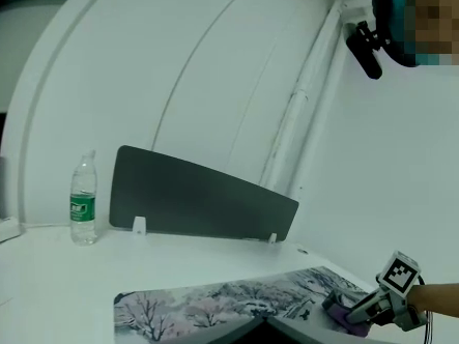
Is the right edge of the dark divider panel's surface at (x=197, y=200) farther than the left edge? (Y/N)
Y

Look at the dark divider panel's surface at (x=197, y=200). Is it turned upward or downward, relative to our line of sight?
Down

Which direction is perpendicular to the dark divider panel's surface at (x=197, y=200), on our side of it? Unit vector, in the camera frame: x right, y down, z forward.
x=0.43, y=0.10, z=-0.90

